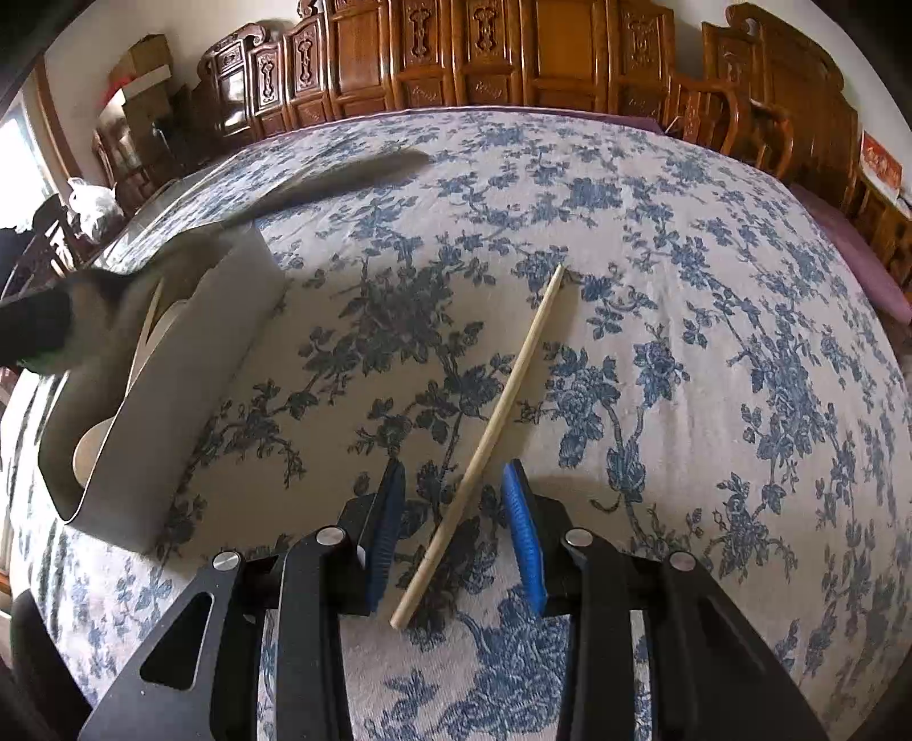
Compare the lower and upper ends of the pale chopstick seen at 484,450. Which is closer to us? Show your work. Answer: Ends: lower 395,628; upper 561,264
Axis, upper to lower (right, down, forward): [-0.42, 0.78, -0.47]
Result: Lower.
